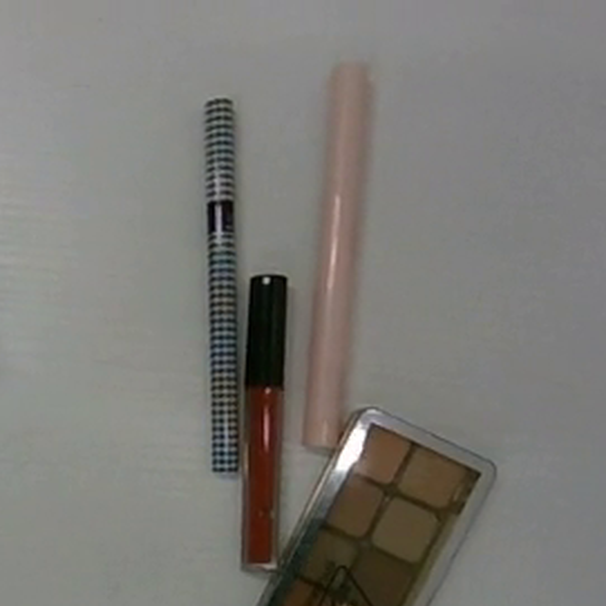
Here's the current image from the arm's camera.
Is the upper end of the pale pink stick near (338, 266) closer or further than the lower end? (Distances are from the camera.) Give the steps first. Ends: upper (354, 64); lower (324, 448)
Axis, lower to upper (right, down, forward): [0.04, -0.98, 0.20]
Result: Further.
